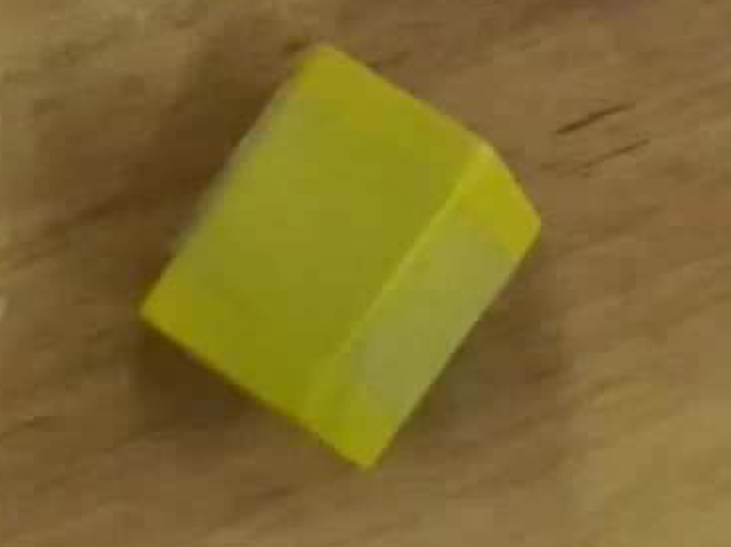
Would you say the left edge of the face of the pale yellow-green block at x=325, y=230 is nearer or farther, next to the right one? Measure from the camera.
Farther

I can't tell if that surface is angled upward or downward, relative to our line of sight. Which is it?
Up

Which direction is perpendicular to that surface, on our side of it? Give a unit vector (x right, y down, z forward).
[-0.11, -0.15, -0.98]

